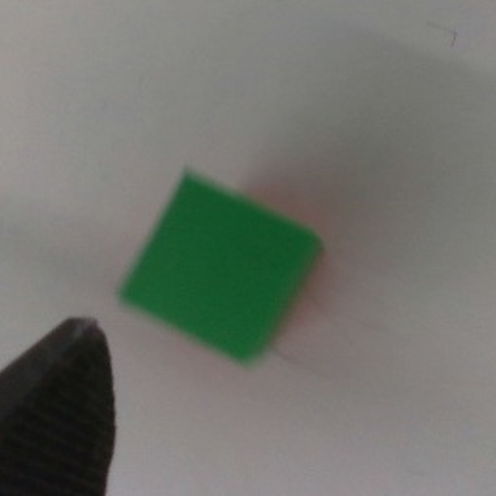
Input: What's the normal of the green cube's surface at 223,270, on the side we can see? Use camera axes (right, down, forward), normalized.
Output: (-0.06, -0.02, -1.00)
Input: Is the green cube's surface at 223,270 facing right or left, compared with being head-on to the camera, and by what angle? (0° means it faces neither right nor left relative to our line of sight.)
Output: 5° left
